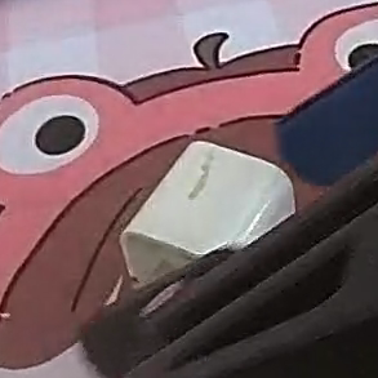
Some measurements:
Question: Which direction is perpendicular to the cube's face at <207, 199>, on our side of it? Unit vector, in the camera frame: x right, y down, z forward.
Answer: [-0.11, -0.67, -0.74]

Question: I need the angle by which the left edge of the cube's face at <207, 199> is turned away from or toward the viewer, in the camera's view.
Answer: away from the viewer by 7°

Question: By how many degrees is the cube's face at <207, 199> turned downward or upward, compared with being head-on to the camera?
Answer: upward by 42°

